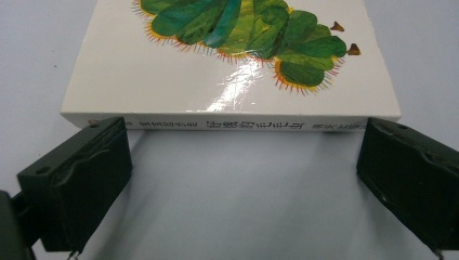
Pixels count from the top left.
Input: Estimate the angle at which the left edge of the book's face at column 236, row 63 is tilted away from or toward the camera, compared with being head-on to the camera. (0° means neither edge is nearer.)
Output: toward the camera by 3 deg
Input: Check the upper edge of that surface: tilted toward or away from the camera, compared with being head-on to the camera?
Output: away from the camera
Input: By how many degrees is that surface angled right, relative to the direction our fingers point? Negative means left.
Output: 1
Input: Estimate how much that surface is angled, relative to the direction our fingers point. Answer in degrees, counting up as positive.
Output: 40
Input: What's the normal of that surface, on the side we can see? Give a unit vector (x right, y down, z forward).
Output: [0.02, -0.38, -0.92]
